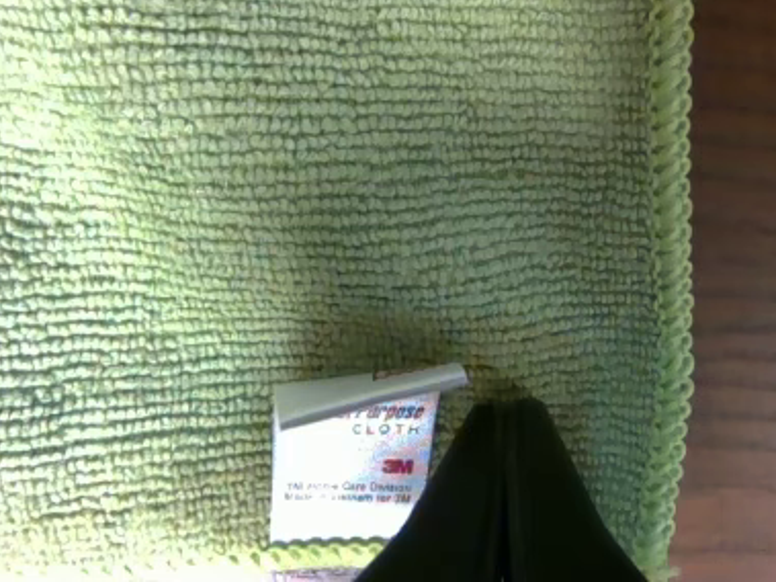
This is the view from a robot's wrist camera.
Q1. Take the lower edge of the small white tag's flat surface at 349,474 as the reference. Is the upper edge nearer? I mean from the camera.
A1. Yes.

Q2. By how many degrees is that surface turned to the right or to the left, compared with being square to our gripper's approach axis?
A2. 10° right.

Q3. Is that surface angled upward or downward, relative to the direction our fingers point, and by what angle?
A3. 7° up.

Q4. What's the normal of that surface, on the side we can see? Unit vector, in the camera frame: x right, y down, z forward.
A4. [0.01, 0.41, -0.91]

